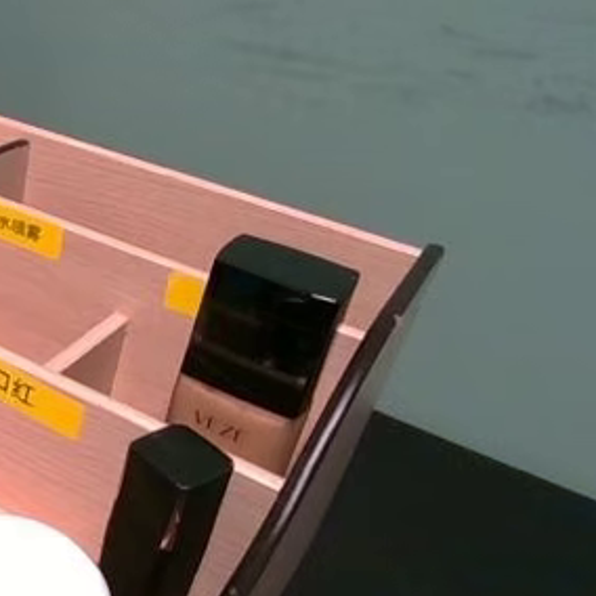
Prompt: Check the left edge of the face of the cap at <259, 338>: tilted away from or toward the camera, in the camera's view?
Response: Away from the camera.

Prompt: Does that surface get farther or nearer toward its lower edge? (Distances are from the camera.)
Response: Farther.

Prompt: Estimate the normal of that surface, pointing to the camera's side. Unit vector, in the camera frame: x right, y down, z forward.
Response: x=-0.25, y=0.36, z=-0.90

